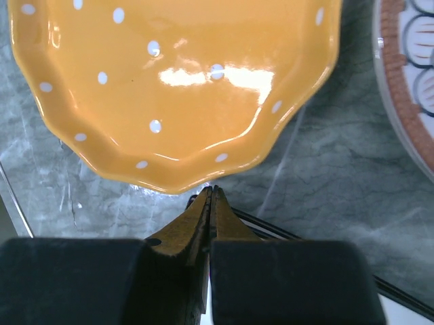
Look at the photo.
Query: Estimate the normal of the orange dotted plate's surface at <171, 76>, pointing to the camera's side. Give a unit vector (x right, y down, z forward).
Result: [-0.36, 0.21, -0.91]
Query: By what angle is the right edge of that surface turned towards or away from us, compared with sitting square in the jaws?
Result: 20 degrees towards
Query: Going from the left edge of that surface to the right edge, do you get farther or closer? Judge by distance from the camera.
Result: Closer
